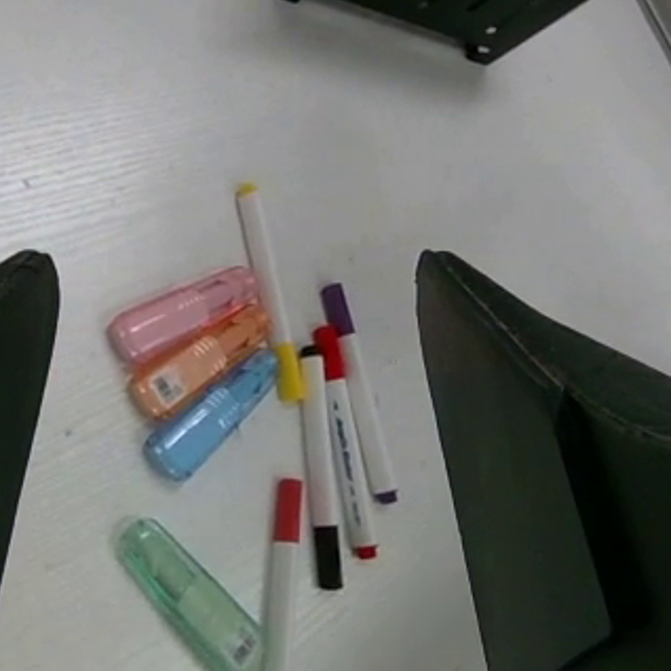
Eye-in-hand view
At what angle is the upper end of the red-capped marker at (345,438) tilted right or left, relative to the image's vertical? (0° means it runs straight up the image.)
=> 10° left
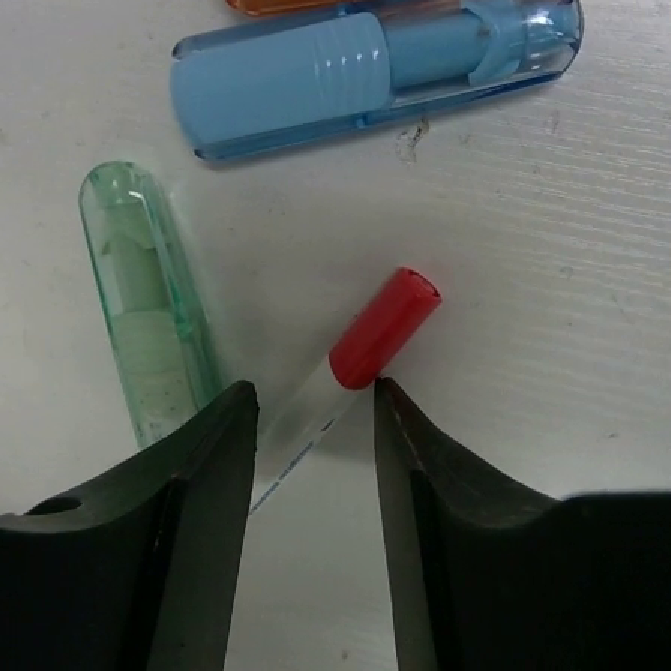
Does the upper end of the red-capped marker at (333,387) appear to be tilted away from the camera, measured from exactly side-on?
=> no
